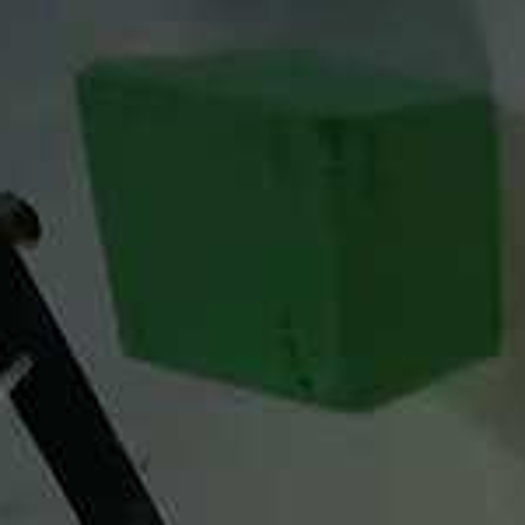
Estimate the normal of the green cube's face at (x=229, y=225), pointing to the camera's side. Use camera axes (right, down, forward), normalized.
x=-0.63, y=0.19, z=-0.75
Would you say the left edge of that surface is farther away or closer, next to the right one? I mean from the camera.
Farther away
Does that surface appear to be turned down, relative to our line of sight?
Yes
